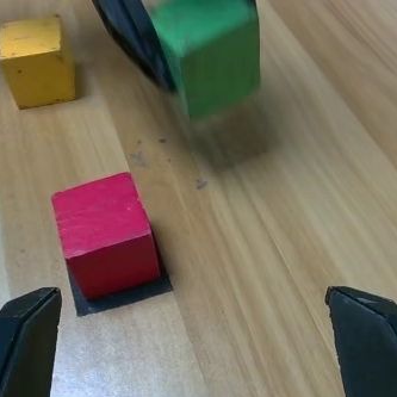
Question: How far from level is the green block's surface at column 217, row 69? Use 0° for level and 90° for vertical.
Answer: 84 degrees

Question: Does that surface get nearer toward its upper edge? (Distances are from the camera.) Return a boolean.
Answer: True

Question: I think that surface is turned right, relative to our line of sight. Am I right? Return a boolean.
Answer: True

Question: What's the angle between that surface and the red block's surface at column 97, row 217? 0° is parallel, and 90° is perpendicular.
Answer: 82 degrees

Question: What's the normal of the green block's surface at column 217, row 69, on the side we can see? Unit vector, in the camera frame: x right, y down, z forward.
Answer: [0.49, 0.57, -0.66]

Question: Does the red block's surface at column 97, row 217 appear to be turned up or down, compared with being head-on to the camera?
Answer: Up

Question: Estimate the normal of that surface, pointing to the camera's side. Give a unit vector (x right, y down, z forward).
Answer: [-0.03, -0.64, -0.77]

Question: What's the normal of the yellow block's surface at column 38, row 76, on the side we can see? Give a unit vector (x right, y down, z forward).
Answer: [0.24, 0.71, -0.66]

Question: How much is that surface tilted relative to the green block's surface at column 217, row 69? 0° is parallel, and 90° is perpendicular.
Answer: 16 degrees

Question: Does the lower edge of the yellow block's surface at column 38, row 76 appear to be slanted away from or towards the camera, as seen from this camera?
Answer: Away

